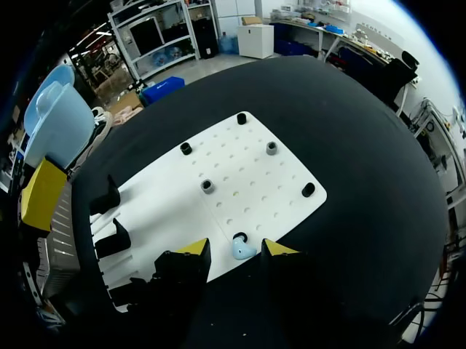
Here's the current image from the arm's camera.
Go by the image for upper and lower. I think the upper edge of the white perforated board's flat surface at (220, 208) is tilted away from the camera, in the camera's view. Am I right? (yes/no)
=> Yes.
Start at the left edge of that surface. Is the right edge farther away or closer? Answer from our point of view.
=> Closer.
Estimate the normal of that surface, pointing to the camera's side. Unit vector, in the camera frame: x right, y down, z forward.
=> [-0.12, -0.46, -0.88]
